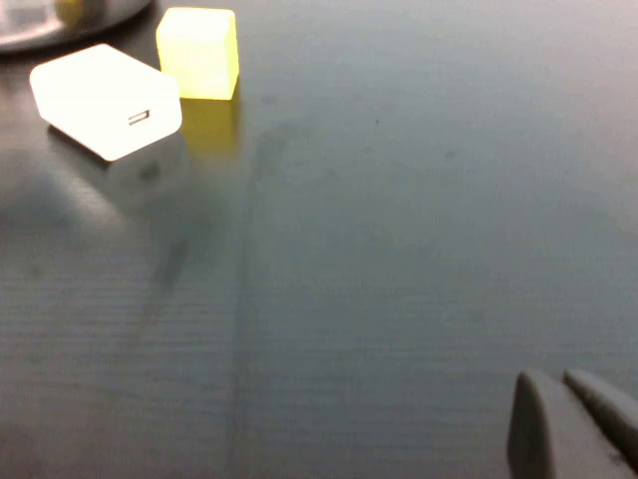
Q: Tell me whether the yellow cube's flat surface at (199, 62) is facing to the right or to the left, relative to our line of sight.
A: left
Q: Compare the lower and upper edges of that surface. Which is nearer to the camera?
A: upper
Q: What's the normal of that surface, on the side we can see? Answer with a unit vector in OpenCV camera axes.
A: [-0.12, 0.67, -0.73]
